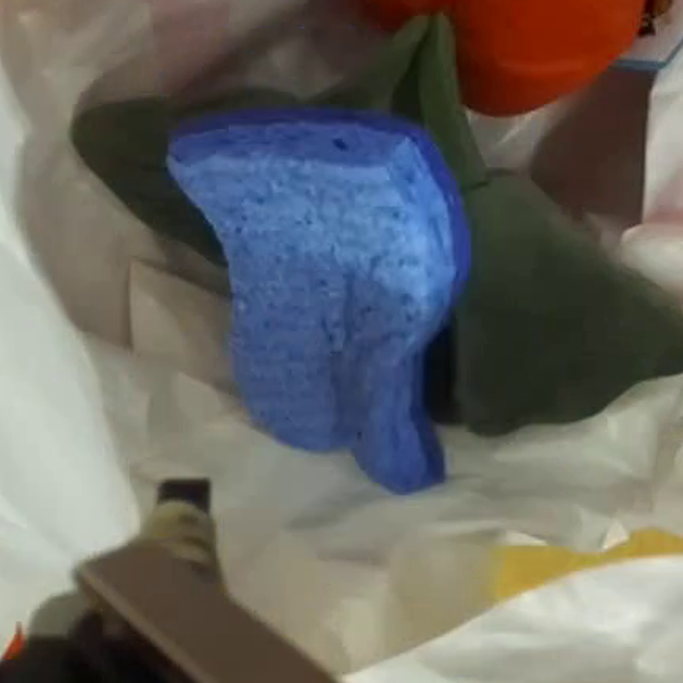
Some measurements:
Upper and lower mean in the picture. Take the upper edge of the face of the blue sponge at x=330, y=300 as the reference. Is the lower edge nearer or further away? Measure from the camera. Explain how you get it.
Normal (right, down, forward): x=-0.25, y=0.56, z=-0.79
Result: Further away
